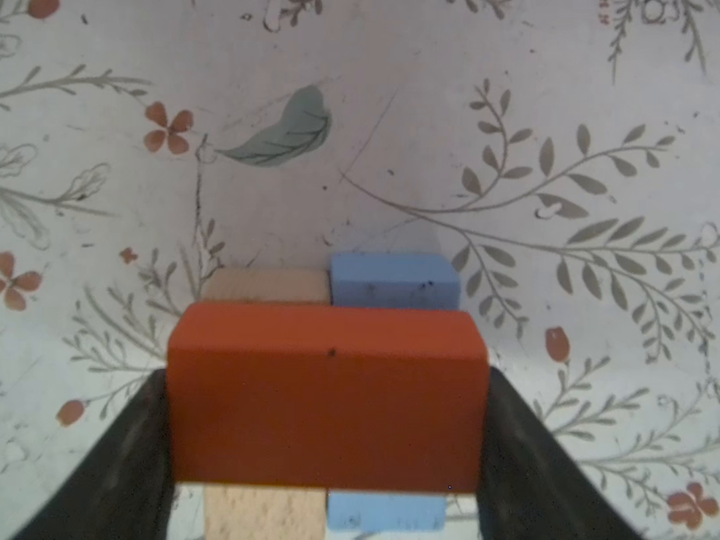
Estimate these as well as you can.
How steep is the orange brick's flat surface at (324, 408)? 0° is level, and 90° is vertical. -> 2 deg
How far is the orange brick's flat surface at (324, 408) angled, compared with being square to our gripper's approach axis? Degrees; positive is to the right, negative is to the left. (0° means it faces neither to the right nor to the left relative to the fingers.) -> -2
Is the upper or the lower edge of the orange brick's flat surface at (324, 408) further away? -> lower
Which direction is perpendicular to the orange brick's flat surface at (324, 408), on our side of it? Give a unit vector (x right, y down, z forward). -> (0.04, 0.41, -0.91)
